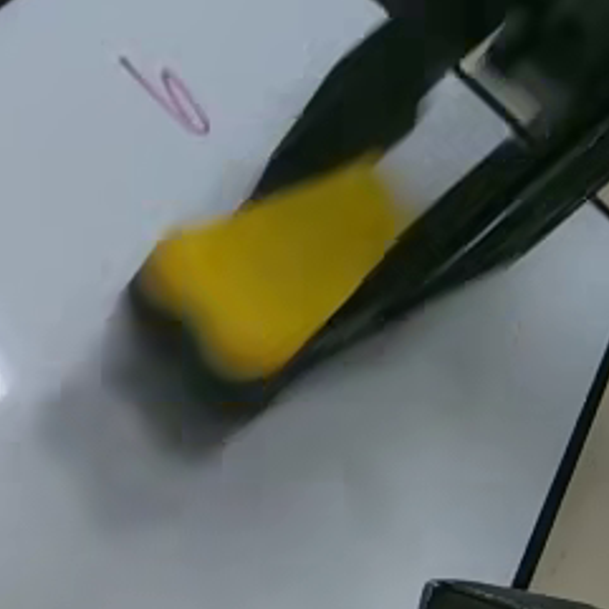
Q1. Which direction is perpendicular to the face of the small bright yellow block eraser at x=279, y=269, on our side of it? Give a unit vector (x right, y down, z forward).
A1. (0.57, -0.51, -0.65)

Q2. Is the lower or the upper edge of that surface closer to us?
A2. the lower edge

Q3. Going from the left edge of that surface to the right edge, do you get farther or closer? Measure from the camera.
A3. farther

